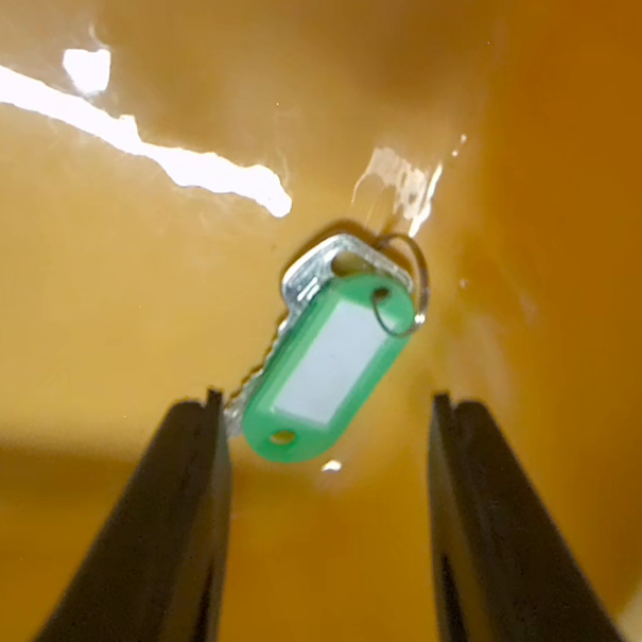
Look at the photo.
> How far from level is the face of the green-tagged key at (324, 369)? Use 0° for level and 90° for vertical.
3°
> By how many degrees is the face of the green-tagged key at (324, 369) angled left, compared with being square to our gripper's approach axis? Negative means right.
-5
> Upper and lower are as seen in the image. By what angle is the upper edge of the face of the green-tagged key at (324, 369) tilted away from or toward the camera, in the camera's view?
46° toward
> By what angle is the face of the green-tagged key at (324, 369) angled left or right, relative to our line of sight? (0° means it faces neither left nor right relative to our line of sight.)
5° right
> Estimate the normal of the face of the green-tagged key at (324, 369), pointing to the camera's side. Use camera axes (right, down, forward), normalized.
x=0.06, y=0.68, z=-0.73
